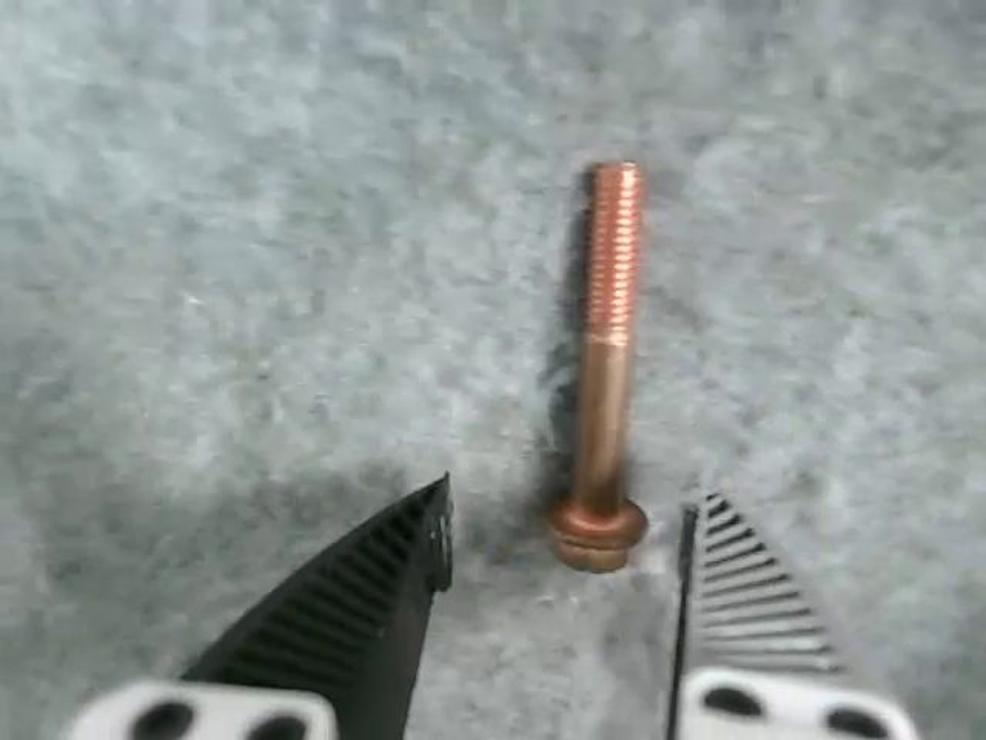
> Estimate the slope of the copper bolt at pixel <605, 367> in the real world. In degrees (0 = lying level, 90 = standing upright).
2 deg
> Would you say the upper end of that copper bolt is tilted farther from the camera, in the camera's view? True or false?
False
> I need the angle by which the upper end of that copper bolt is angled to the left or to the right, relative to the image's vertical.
4 deg to the right
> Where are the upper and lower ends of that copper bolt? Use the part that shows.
<618, 162> and <592, 571>
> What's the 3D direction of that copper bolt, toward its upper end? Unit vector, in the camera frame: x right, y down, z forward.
[0.01, -0.94, -0.35]
